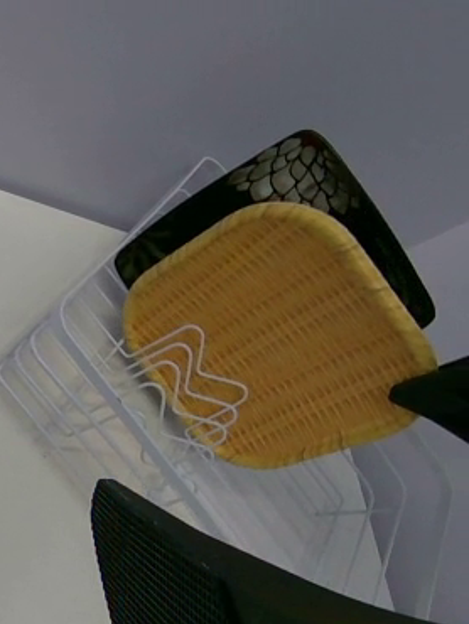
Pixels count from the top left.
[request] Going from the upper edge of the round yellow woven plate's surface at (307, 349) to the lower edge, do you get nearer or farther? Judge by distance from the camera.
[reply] farther
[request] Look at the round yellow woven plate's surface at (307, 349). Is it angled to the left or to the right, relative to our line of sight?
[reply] left
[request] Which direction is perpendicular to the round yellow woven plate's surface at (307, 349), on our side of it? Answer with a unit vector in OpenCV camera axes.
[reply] x=-0.40, y=0.25, z=-0.88
